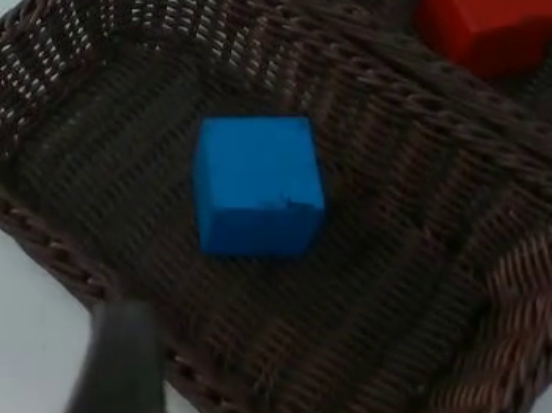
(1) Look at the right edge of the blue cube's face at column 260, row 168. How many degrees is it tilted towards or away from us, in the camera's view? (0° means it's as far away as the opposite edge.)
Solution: 11° away
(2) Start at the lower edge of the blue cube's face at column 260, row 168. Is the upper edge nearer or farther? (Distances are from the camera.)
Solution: Farther
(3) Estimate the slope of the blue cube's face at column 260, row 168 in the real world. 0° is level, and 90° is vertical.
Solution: 3°
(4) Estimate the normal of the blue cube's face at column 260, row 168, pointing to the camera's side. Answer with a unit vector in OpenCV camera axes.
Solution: x=0.18, y=-0.47, z=-0.87
